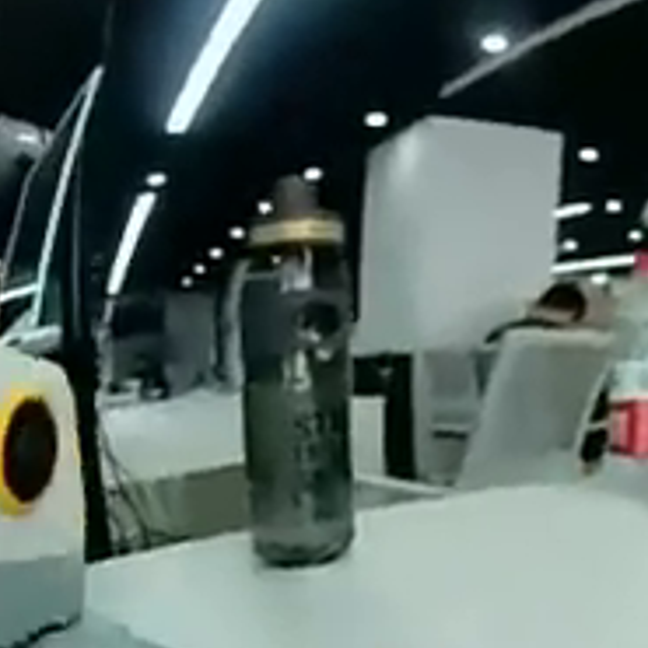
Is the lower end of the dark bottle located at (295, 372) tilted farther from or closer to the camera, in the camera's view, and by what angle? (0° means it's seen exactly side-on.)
Closer by 2 degrees.
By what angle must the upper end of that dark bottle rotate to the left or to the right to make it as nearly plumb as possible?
0 degrees.
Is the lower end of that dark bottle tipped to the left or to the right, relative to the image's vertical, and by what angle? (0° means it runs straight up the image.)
Right by 1 degree.
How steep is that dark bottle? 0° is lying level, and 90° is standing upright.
88 degrees.
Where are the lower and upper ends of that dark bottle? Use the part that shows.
(307, 565) and (299, 179)
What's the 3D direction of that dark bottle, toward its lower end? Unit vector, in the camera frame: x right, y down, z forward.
x=0.04, y=1.00, z=-0.09
